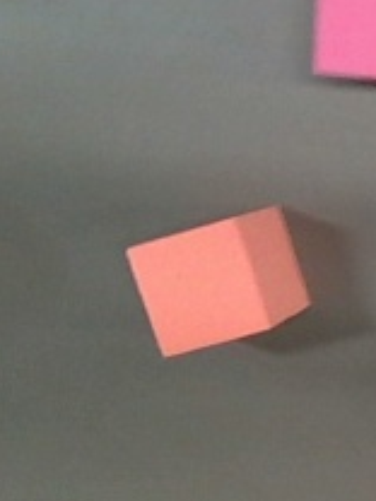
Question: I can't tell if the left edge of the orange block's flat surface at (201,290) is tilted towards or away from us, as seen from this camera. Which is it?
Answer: away

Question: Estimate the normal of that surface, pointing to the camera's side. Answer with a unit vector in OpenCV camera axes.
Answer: [-0.41, 0.12, -0.91]

